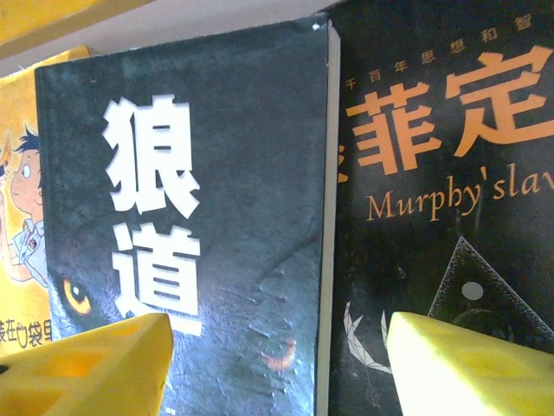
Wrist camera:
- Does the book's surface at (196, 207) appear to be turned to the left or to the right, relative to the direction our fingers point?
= left
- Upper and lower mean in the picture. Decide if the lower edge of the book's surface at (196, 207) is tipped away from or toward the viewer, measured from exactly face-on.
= away
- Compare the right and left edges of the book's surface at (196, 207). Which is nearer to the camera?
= right
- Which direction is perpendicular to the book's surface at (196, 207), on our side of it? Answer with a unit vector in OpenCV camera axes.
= (-0.43, 0.14, -0.89)
